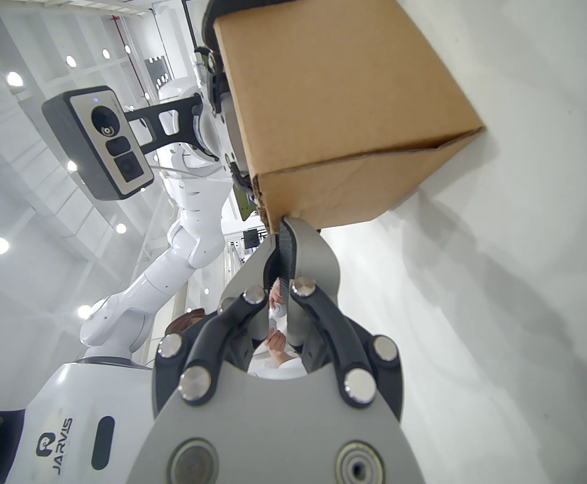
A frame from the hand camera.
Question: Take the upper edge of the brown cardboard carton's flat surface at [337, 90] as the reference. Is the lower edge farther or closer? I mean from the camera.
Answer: Closer.

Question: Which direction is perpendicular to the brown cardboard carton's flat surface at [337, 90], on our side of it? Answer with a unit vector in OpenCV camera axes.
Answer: x=-0.02, y=-0.15, z=-0.99

